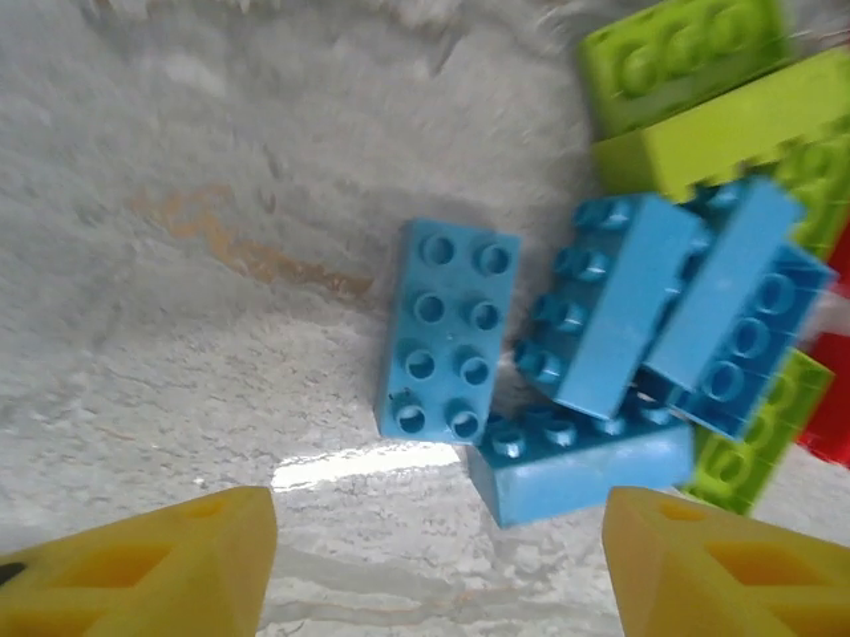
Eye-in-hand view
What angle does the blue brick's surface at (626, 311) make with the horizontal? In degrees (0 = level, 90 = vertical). 1 deg.
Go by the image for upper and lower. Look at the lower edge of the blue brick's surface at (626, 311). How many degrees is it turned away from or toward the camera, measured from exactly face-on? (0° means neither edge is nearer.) 10 deg away.
